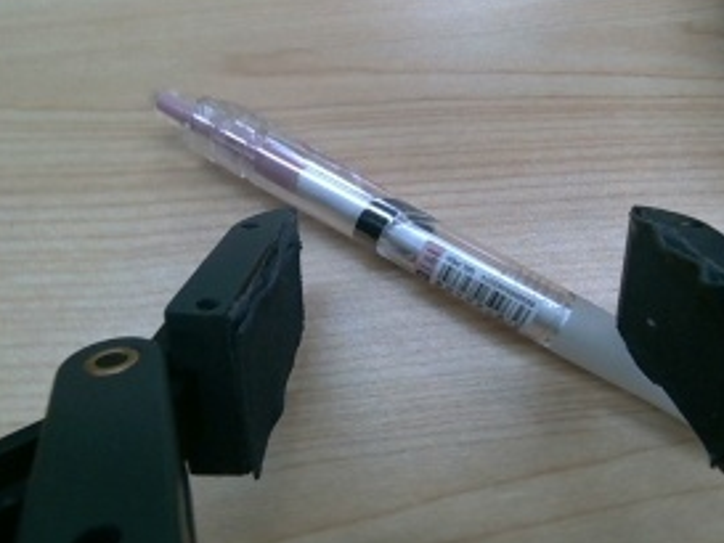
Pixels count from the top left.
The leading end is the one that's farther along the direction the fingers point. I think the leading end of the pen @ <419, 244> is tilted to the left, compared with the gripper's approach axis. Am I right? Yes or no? Yes
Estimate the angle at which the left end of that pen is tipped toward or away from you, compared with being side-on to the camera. 10° away from me
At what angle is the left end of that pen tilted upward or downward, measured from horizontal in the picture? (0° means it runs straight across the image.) 30° upward
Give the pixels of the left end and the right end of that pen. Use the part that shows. <157, 94> and <687, 396>
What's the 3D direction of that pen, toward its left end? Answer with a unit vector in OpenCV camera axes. x=-0.84, y=-0.50, z=0.19
